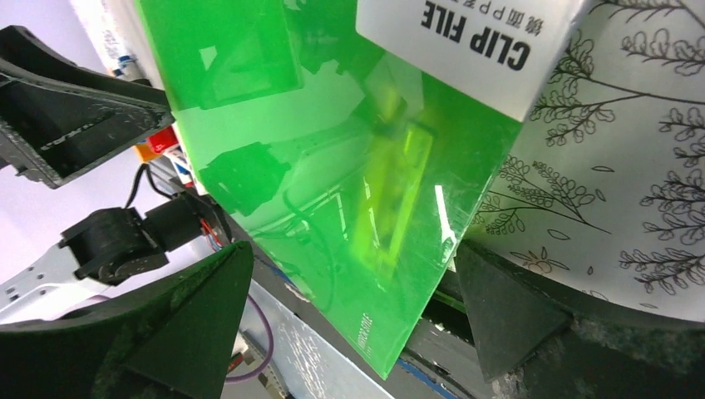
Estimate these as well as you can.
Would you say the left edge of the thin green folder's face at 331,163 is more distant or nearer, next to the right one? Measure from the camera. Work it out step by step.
Normal (right, down, forward): (-0.71, 0.46, -0.54)
Result: more distant
